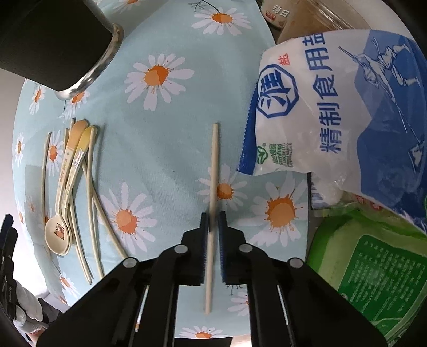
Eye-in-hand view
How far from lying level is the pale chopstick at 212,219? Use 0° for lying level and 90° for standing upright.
0°
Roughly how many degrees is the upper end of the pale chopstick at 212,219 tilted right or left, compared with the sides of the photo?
3° right
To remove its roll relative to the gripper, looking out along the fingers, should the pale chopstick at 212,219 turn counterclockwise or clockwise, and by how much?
Turn it 2° counterclockwise
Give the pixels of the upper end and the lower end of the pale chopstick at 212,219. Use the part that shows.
216,123 and 207,314
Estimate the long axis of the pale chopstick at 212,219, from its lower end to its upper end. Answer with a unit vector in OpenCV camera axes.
x=0.04, y=-1.00, z=-0.06
